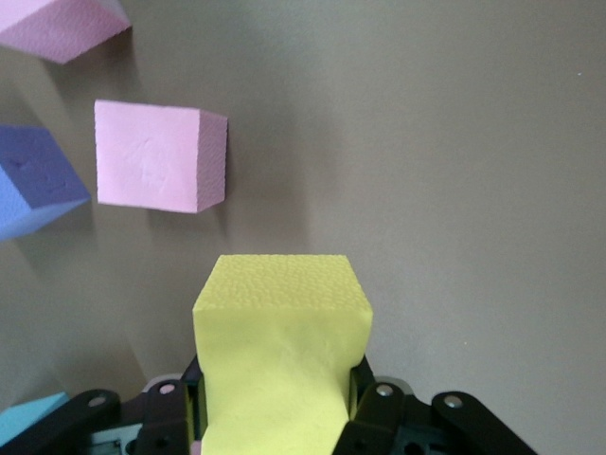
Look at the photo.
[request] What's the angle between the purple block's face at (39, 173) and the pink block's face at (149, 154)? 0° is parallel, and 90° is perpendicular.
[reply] 89°
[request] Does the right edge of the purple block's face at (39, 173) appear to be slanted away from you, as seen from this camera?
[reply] yes
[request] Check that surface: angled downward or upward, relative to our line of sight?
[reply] up
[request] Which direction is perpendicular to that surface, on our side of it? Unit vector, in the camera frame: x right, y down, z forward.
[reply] [0.88, -0.45, -0.16]
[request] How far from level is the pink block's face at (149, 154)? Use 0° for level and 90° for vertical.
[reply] 0°
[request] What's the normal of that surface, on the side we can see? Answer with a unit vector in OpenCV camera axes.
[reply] [-0.06, 0.20, -0.98]
